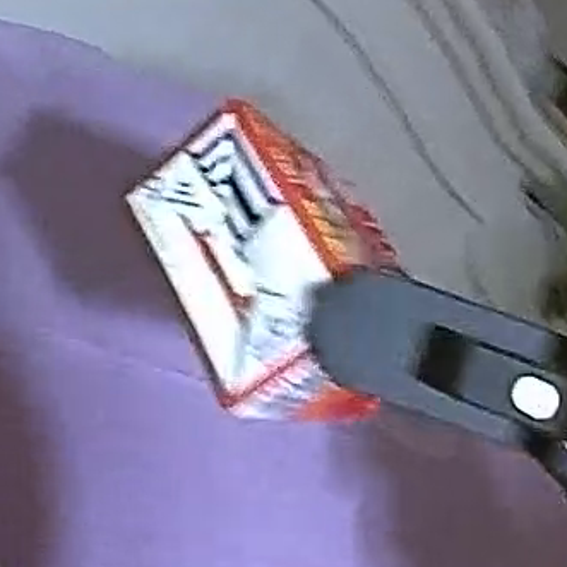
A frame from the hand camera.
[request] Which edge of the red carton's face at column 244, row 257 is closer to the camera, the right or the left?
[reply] Right.
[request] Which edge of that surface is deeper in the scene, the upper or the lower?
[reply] Upper.
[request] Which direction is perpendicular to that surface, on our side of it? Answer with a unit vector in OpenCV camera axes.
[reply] x=-0.42, y=-0.14, z=-0.90
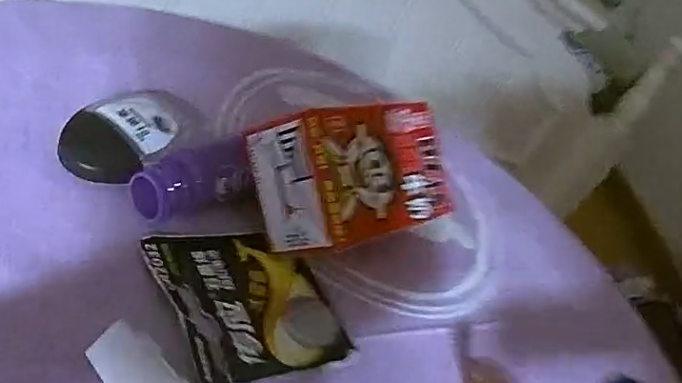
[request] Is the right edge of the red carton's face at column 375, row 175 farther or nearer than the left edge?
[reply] Farther.
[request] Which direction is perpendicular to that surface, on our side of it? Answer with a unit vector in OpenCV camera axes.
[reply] x=0.75, y=-0.19, z=-0.64
